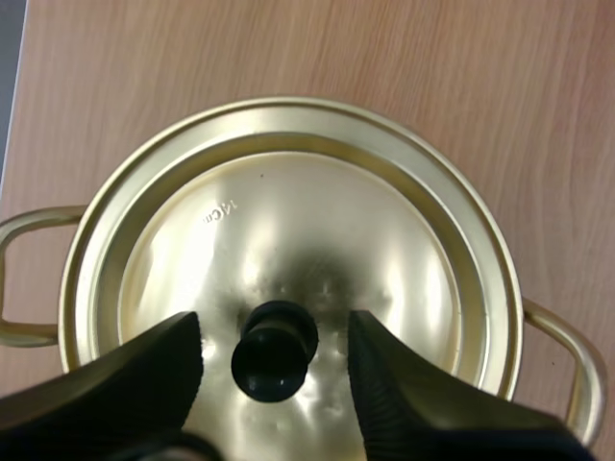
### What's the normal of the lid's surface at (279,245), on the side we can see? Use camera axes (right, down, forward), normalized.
(-0.01, -0.02, -1.00)

